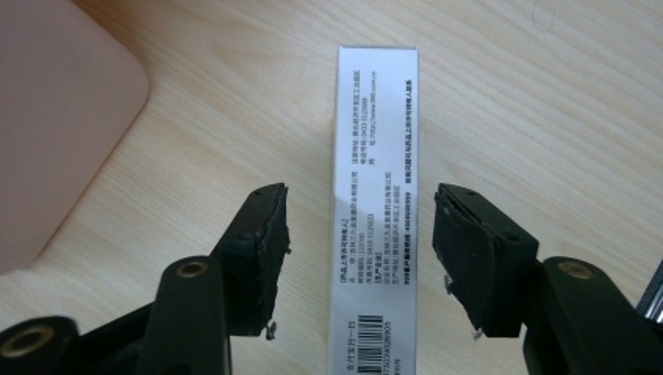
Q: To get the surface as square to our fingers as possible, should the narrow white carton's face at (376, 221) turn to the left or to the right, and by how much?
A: 0°
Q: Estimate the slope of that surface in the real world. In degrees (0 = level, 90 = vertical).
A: 1°
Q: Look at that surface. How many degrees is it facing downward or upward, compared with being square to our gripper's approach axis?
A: Upward by 21°
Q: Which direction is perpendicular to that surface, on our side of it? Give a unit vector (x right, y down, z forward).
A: [0.01, -0.06, -1.00]
